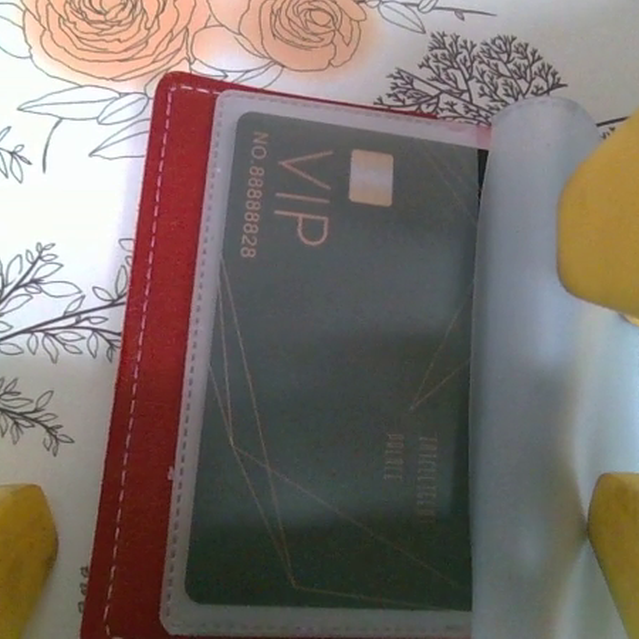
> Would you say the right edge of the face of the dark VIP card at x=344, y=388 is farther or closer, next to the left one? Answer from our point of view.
farther
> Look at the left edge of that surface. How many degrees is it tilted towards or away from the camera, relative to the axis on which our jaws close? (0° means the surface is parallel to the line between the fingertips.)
towards the camera by 8 degrees
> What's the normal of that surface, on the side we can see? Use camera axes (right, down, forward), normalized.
(0.15, -0.16, -0.98)
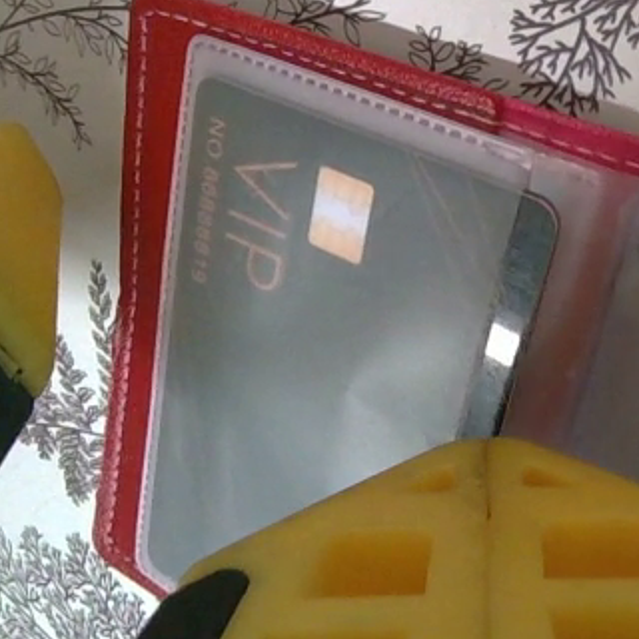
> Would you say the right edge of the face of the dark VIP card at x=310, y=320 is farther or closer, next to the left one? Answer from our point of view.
closer
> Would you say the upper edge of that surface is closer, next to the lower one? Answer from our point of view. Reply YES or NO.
YES
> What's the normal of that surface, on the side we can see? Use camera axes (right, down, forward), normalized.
(-0.61, 0.33, -0.72)
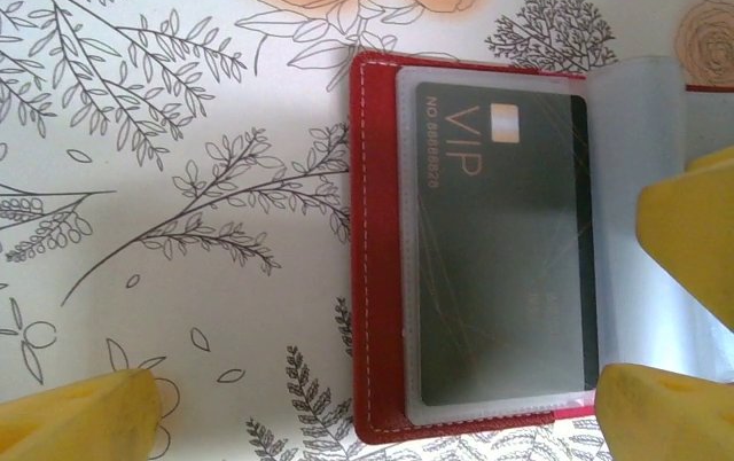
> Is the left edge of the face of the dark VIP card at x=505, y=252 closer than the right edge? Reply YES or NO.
YES
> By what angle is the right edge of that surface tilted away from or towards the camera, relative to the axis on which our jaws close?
away from the camera by 14 degrees
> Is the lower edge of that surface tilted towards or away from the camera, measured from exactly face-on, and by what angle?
0 degrees
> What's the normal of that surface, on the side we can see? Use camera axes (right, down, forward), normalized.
(0.21, -0.05, -0.98)
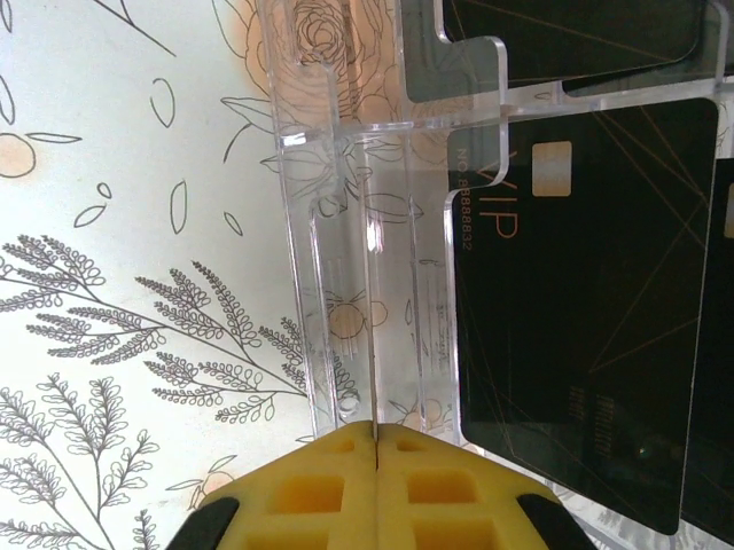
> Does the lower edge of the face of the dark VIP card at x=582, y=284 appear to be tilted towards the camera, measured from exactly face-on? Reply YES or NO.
NO
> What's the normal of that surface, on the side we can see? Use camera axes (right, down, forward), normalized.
(-0.70, 0.27, -0.66)
